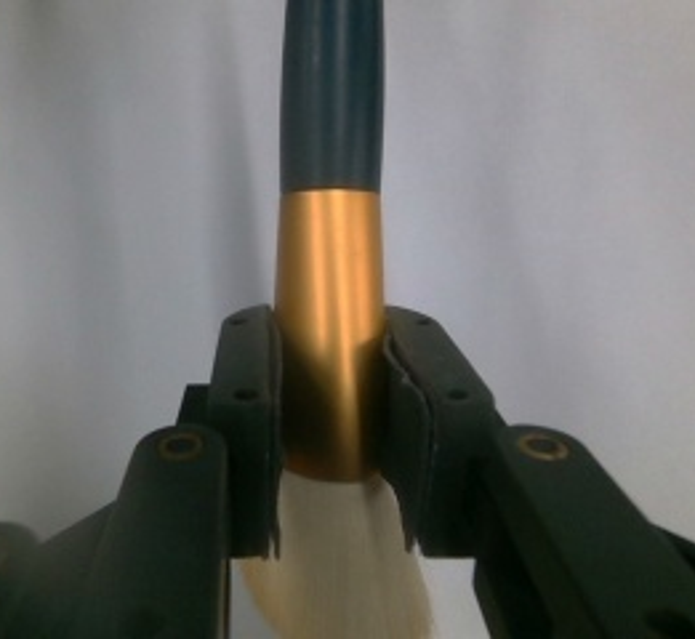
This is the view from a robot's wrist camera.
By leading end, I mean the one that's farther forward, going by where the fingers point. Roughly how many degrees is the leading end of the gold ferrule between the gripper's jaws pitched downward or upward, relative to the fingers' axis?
up by 73 deg
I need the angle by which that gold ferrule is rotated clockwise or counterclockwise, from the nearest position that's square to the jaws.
CCW by 1 deg
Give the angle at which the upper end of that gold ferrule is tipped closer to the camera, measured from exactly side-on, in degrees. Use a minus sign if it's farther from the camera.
3
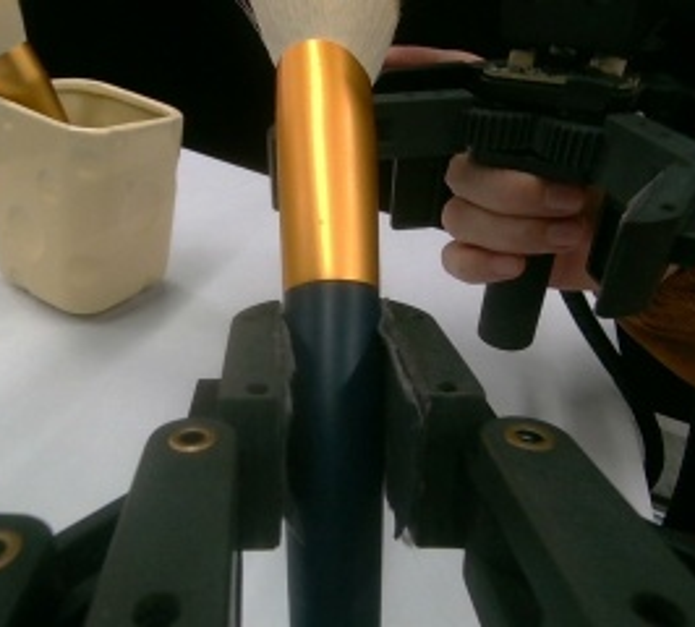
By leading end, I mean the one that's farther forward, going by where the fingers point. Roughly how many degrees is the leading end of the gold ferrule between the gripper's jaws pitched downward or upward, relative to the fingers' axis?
up by 62 deg
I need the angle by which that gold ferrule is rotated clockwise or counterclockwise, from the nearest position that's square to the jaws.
CCW by 3 deg
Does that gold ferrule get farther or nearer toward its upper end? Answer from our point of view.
farther
